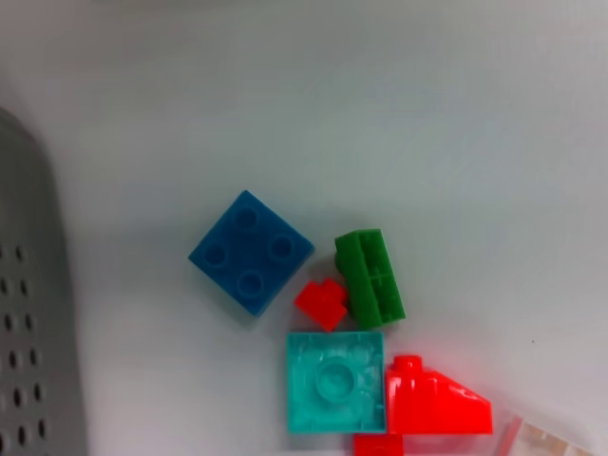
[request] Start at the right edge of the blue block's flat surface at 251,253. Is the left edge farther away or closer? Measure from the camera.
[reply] farther away
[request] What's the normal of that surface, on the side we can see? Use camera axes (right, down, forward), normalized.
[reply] (-0.08, -0.12, -0.99)
